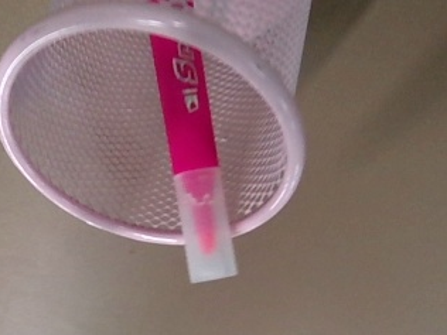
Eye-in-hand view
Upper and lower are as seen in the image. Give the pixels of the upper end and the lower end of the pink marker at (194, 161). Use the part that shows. (173, 30) and (214, 279)
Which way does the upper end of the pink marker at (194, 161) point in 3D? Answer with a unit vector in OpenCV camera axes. x=-0.18, y=-0.98, z=0.06
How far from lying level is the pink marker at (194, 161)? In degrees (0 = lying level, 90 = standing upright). 49°
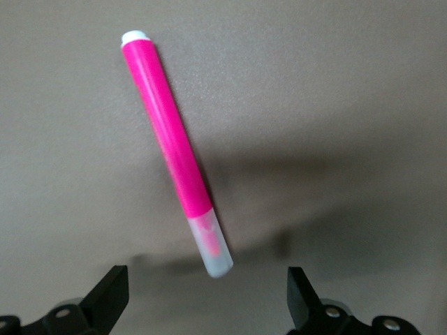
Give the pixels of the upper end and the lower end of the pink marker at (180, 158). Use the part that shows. (134, 30) and (222, 275)
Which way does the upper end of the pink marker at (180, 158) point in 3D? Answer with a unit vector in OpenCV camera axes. x=-0.32, y=-0.94, z=-0.15
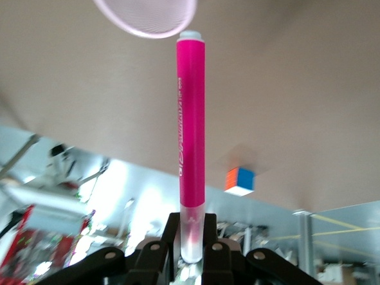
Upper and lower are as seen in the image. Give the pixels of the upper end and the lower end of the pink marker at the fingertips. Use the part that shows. (190, 30) and (193, 263)
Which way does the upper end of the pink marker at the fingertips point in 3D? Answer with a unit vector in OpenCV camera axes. x=-0.01, y=-0.94, z=-0.33
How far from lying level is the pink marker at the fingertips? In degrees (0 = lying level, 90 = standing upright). 42°
